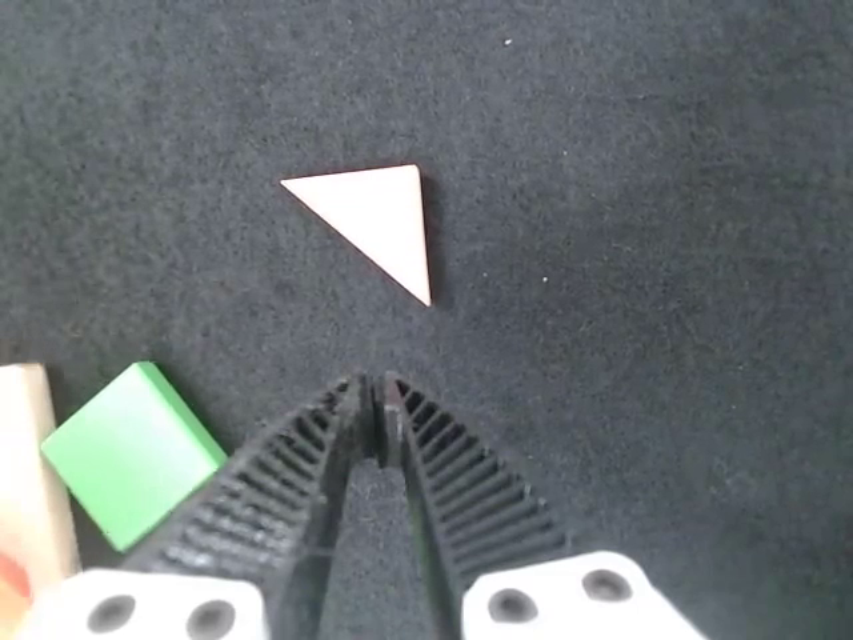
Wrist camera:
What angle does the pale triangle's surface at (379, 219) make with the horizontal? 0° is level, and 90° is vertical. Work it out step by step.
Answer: Normal (right, down, forward): x=-0.07, y=0.02, z=-1.00
Up: x=-0.07, y=0.01, z=-1.00
Result: 1 deg.
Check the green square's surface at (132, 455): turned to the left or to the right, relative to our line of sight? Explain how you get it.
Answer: Normal (right, down, forward): x=-0.08, y=-0.02, z=-1.00
Result: To the left.
